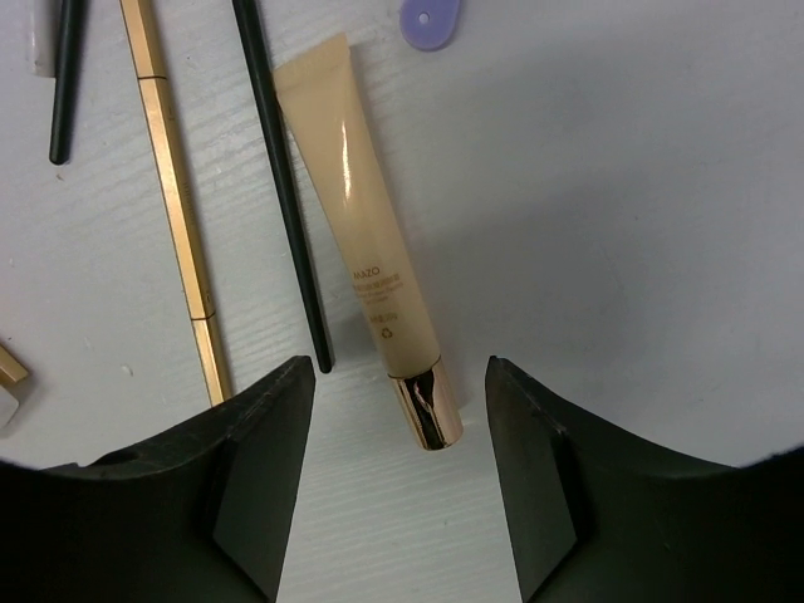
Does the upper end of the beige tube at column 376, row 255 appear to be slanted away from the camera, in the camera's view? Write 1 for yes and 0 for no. 0
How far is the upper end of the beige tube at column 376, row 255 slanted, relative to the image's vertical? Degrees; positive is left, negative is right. 20
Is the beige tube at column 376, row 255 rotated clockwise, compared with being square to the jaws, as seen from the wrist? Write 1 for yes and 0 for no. 0
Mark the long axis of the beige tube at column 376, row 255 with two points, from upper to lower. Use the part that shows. column 300, row 49 and column 446, row 446
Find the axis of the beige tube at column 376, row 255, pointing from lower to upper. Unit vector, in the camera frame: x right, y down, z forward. x=-0.33, y=-0.92, z=-0.23
